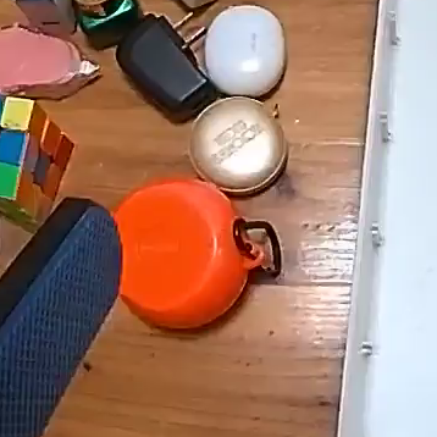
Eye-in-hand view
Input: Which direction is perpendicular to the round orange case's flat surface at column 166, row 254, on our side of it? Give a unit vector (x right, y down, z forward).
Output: [-0.36, -0.17, -0.92]
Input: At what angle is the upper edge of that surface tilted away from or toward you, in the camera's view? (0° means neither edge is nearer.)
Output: Away from me by 8°.
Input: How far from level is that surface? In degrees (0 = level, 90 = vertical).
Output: 11°.
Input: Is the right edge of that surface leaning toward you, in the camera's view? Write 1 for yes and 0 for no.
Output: 1
